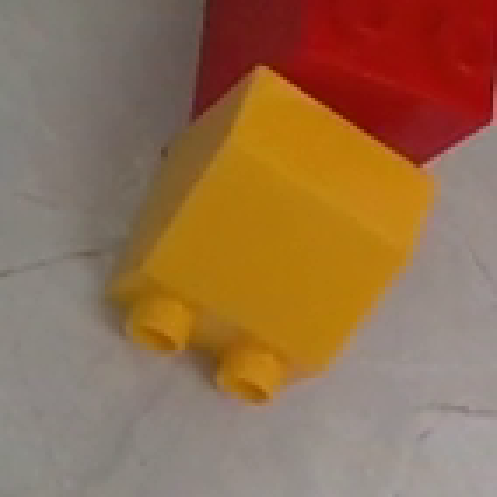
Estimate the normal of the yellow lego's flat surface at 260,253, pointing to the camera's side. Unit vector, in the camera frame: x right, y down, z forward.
x=0.06, y=0.39, z=-0.92
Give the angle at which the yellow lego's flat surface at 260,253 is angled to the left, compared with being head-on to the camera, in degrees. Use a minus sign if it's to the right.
-4
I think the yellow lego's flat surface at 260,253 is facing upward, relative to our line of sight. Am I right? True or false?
false
